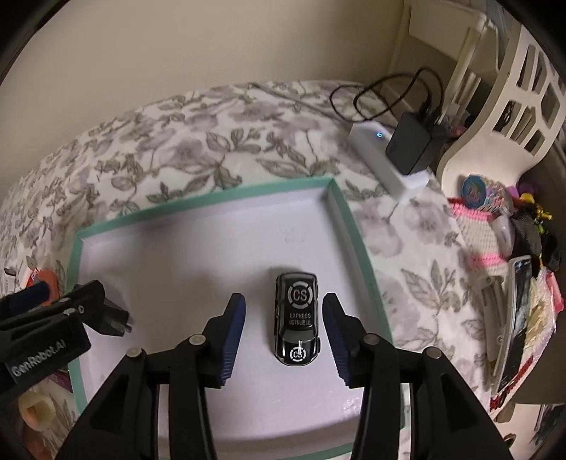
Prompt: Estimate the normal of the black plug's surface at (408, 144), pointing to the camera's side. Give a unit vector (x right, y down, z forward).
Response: (-0.90, 0.38, -0.20)

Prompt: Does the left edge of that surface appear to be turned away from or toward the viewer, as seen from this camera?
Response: away from the viewer

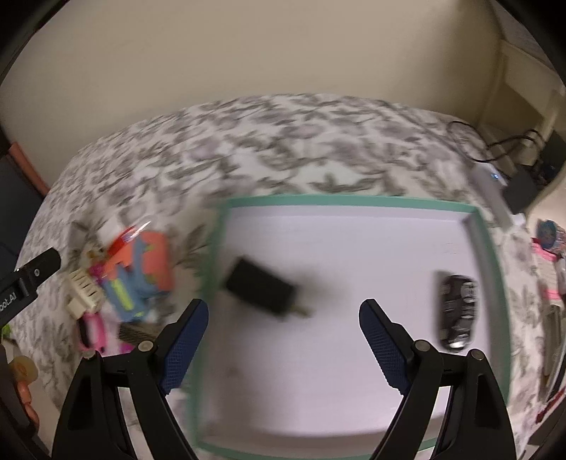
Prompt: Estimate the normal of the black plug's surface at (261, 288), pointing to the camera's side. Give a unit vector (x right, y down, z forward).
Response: (-0.05, -0.49, -0.87)

